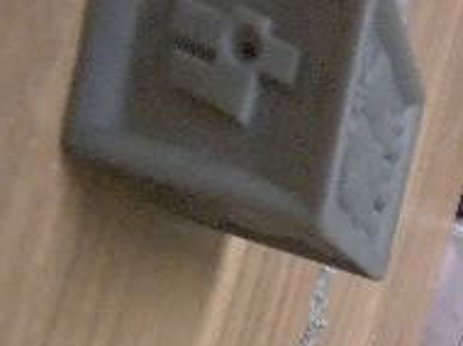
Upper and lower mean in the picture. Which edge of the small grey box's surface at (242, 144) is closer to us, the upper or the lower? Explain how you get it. Normal (right, down, forward): [-0.45, -0.29, -0.85]
Result: The lower edge
